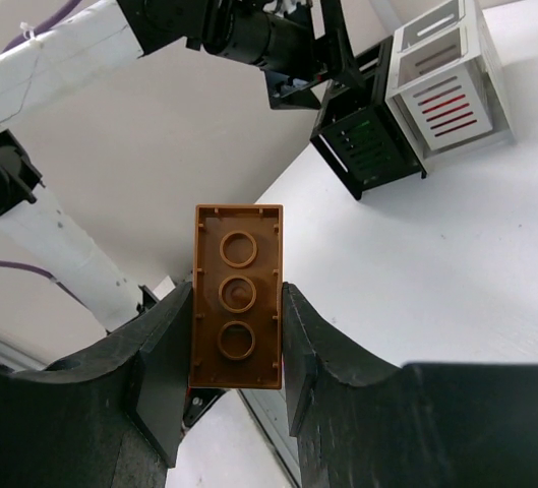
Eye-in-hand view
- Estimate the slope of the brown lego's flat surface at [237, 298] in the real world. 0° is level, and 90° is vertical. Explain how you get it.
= Normal (right, down, forward): [0.03, -0.25, -0.97]
Up: [-0.61, -0.60, -0.51]
Result: 51°.
